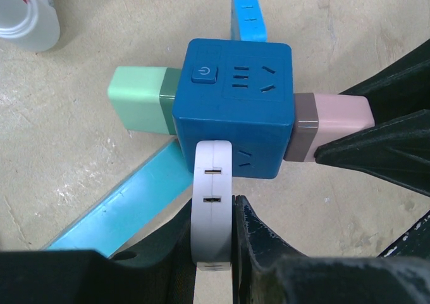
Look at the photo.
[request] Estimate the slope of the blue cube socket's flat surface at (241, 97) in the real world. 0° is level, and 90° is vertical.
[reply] 37°
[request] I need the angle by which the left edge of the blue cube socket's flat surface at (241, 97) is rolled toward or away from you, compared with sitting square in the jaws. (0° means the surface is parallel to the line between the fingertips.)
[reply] 0°
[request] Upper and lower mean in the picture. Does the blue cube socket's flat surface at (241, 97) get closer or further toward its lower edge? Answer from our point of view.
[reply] closer
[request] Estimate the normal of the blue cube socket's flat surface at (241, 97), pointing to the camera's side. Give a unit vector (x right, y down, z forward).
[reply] x=-0.05, y=-0.48, z=-0.88
